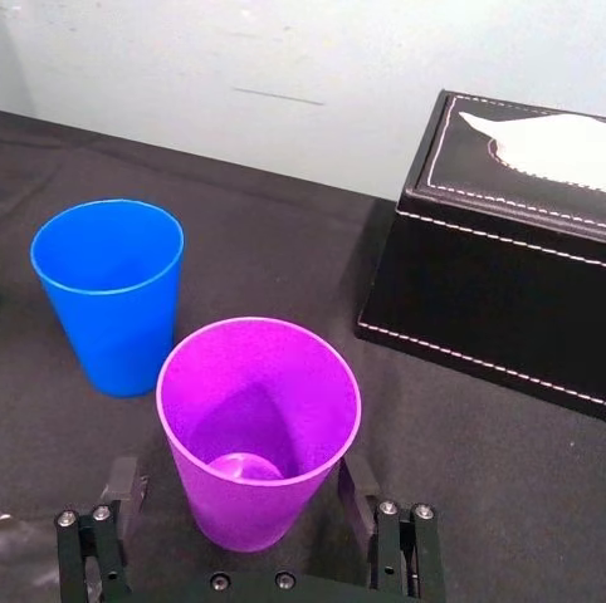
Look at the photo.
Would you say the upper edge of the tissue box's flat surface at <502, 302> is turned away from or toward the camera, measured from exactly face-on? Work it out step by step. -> Normal (right, down, forward): [-0.31, 0.64, -0.71]
Result: toward
